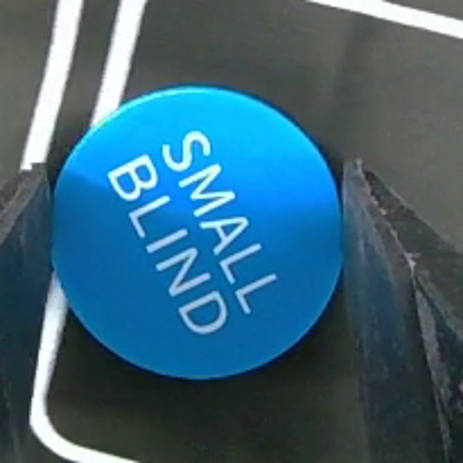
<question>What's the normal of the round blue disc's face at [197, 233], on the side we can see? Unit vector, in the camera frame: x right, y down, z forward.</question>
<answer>[-0.02, 0.21, -0.98]</answer>
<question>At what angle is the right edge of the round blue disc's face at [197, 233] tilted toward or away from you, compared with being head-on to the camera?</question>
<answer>3° toward me</answer>
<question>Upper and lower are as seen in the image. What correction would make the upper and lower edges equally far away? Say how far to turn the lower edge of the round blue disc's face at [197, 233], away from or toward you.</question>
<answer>turn it 12° toward me</answer>
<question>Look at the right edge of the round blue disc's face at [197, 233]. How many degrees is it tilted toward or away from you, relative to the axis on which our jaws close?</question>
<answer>1° toward me</answer>
